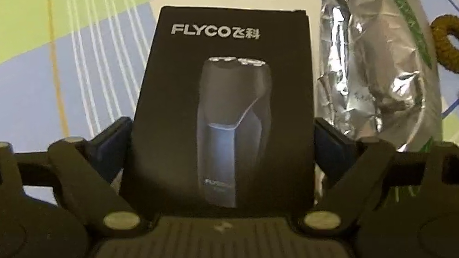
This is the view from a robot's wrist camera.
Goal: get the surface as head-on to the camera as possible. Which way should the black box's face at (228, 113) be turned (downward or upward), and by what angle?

turn it down by 23 deg

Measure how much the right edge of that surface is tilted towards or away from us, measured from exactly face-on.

0 deg

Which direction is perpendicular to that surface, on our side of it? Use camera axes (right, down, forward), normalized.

x=0.01, y=-0.35, z=-0.94

